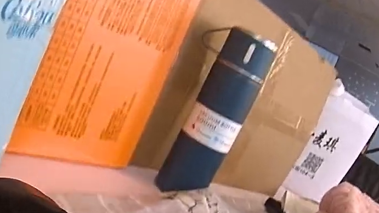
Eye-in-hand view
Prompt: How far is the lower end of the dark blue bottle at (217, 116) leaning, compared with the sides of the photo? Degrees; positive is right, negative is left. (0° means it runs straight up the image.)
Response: -27

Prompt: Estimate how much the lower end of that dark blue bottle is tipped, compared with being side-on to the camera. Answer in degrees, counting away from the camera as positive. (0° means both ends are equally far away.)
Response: 7

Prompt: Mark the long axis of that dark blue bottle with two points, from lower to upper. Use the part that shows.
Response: (173, 197) and (257, 34)

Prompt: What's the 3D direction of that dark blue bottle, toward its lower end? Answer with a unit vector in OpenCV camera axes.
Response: (-0.45, 0.88, 0.12)

